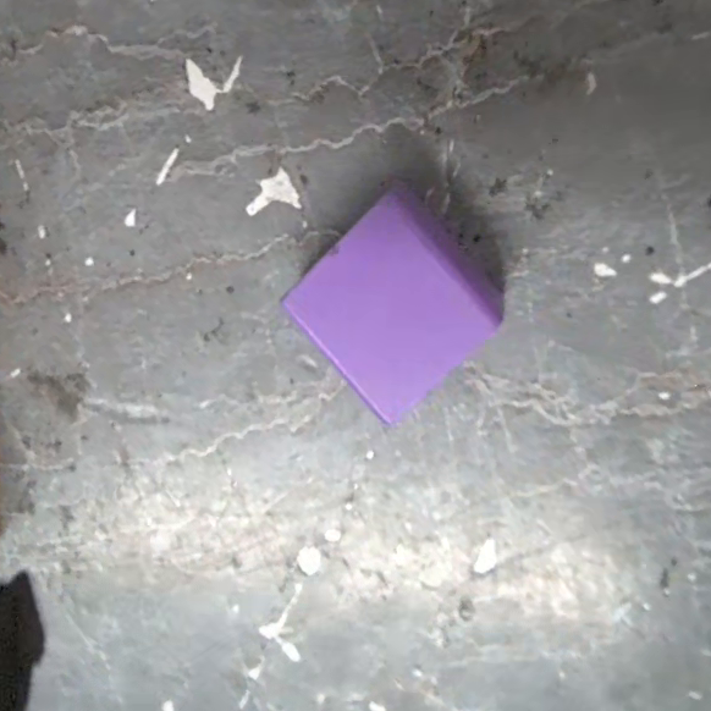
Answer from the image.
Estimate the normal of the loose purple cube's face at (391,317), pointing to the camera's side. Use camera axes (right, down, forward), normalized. x=-0.22, y=0.34, z=-0.92
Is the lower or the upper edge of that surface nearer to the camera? upper
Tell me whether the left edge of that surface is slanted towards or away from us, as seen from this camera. away
